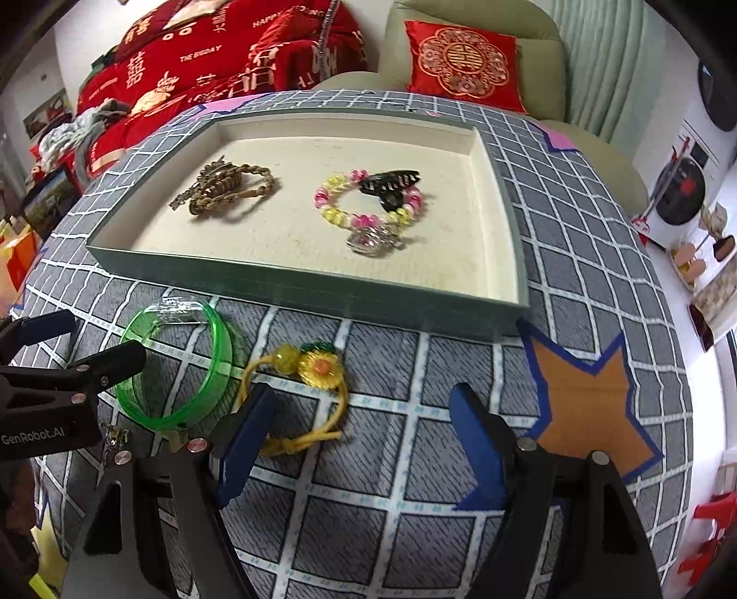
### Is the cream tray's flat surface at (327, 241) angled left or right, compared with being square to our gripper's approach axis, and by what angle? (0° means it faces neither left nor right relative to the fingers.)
1 degree right.

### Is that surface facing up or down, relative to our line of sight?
Up.

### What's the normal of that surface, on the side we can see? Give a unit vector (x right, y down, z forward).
x=0.03, y=-0.55, z=-0.83

